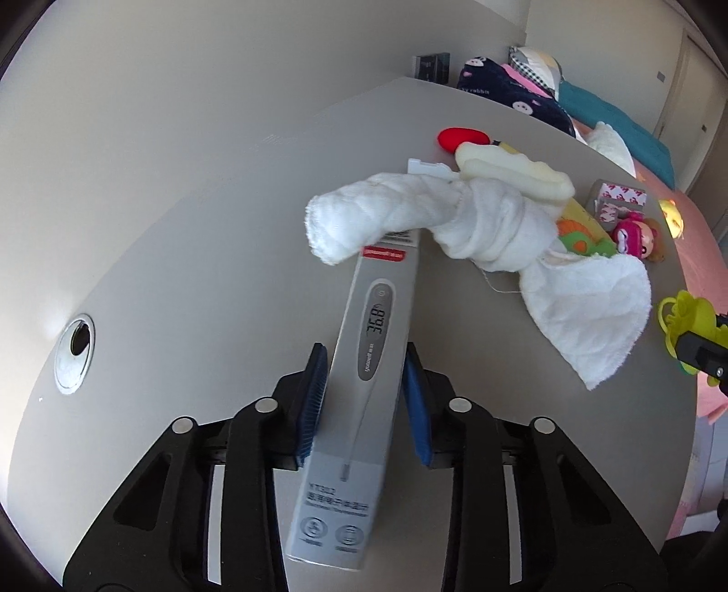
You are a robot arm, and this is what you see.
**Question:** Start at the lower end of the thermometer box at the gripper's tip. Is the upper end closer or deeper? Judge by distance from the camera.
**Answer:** Deeper.

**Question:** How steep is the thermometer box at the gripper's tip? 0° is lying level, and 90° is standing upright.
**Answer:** 1°.

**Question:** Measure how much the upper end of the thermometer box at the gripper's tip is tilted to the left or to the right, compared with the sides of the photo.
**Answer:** 12° to the right.

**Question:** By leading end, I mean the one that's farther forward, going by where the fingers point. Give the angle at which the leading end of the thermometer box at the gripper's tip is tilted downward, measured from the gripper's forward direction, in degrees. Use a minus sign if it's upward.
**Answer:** -41

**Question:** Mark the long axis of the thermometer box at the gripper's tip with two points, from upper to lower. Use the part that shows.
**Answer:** <395, 225> and <322, 567>

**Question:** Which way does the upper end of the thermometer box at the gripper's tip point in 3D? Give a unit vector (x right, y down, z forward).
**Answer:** [0.20, -0.83, 0.53]

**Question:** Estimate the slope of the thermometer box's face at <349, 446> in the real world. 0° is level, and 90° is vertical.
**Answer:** 3°.

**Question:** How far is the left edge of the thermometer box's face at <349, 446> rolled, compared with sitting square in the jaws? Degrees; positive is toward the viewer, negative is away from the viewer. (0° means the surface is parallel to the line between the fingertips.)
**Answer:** -1

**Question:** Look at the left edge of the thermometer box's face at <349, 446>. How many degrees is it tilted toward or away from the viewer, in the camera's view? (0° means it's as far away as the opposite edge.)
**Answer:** 3° away from the viewer.

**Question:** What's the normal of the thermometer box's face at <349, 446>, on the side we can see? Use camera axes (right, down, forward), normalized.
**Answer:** [0.00, -0.56, -0.83]

